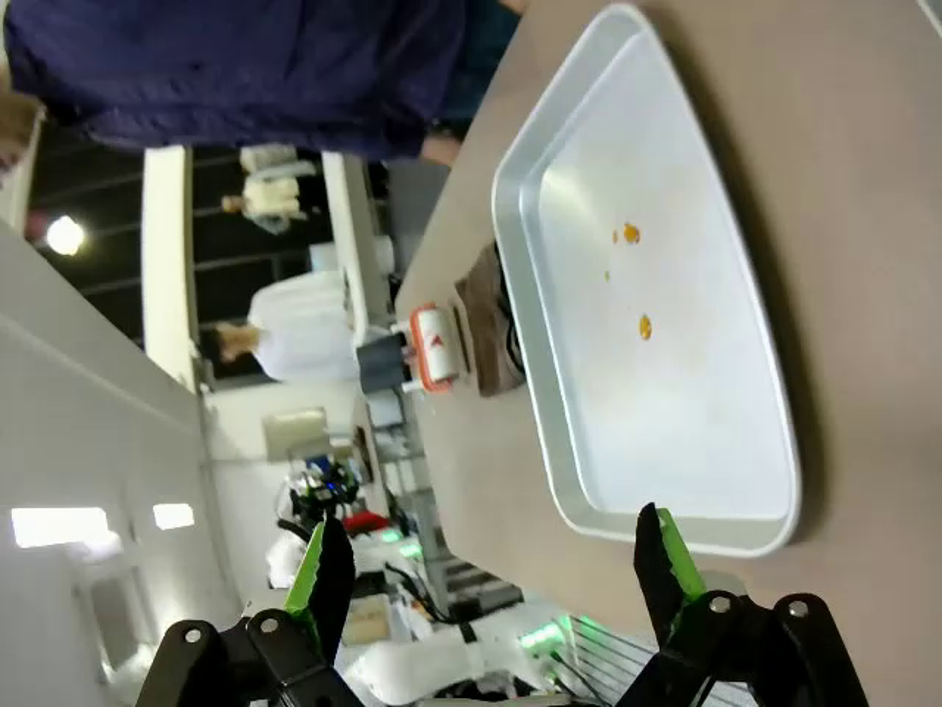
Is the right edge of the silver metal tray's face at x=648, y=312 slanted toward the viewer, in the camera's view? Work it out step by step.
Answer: Normal (right, down, forward): [-0.94, 0.15, -0.30]
Result: Yep
